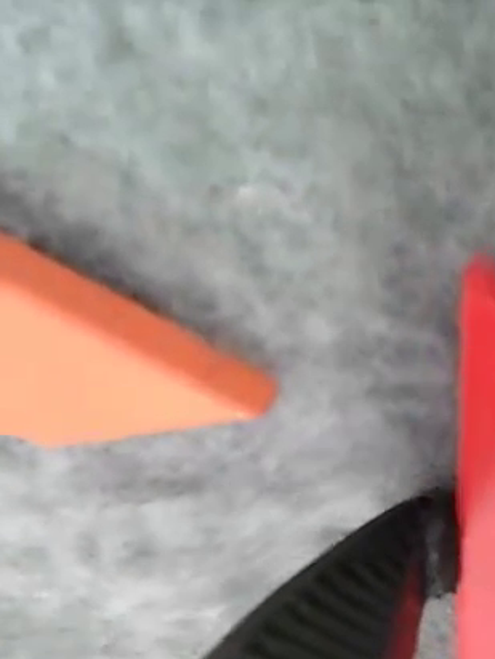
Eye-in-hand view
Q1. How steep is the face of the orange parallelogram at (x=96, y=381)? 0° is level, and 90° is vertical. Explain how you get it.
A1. Normal (right, down, forward): x=-0.38, y=0.53, z=-0.76
Up: x=-0.35, y=0.42, z=-0.84
Result: 8°

